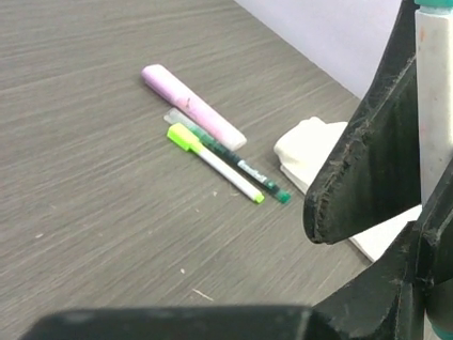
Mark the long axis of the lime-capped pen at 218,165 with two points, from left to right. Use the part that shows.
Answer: 170,126 and 262,200
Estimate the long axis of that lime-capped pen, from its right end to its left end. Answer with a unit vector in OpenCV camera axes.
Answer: [-0.72, -0.63, 0.29]
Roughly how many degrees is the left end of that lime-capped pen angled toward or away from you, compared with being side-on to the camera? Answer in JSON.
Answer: {"direction": "away", "degrees": 18}
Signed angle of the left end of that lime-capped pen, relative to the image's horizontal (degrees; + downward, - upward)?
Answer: -39
